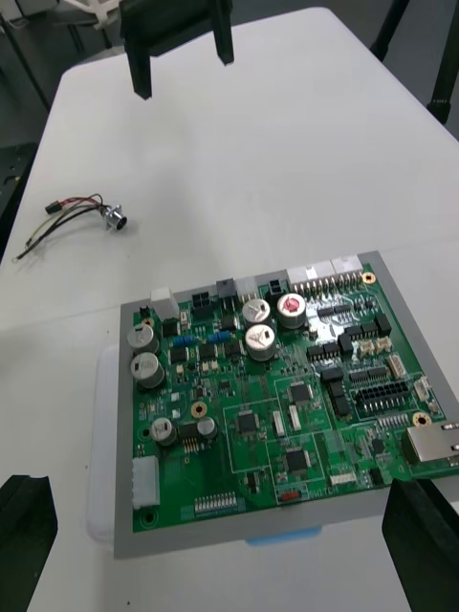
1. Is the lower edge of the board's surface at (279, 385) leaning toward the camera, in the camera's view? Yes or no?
Yes
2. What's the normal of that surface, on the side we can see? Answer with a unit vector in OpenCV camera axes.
x=-0.16, y=-0.56, z=-0.81
